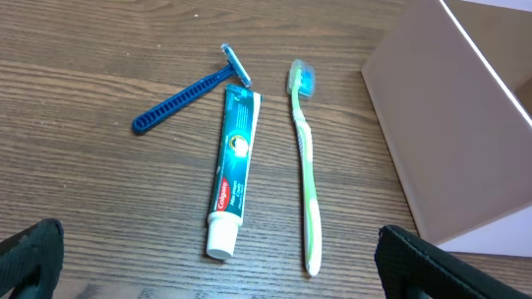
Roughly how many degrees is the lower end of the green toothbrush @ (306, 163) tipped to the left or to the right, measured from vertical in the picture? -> to the right by 6°
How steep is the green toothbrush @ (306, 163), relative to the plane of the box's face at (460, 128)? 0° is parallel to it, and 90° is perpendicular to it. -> 3°
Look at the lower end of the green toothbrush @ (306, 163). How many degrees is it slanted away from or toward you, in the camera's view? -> toward me by 35°
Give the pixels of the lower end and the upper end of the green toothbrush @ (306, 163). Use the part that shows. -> (317, 276) and (296, 59)
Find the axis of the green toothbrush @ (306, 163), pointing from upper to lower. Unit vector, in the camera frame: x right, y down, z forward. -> (0.00, 0.83, -0.56)
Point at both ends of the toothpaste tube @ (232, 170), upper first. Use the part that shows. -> (245, 86) and (218, 258)
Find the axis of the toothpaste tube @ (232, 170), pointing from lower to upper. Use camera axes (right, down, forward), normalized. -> (0.07, -0.79, 0.61)
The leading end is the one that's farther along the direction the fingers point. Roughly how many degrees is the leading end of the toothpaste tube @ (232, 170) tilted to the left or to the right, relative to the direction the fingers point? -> to the right by 9°
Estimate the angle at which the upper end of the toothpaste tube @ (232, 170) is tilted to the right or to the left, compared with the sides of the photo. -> to the right by 9°
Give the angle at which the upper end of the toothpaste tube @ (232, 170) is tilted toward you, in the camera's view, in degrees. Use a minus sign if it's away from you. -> -36
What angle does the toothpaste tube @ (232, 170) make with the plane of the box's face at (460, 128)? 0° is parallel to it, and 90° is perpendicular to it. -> 8°
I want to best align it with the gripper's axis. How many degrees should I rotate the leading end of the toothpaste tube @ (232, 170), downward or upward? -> turn it downward by 22°
